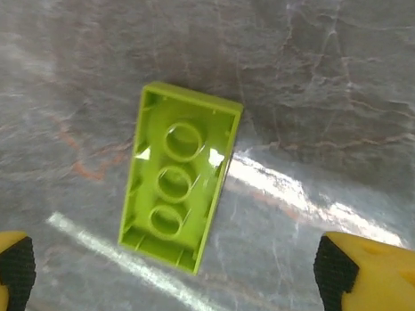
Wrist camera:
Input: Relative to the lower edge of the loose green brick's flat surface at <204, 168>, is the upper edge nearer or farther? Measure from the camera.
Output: Nearer.
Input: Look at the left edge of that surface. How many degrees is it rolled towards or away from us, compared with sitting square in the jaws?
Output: Away by 22 deg.
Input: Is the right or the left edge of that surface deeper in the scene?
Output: Left.
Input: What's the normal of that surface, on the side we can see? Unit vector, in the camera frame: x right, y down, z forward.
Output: x=-0.29, y=0.38, z=-0.88
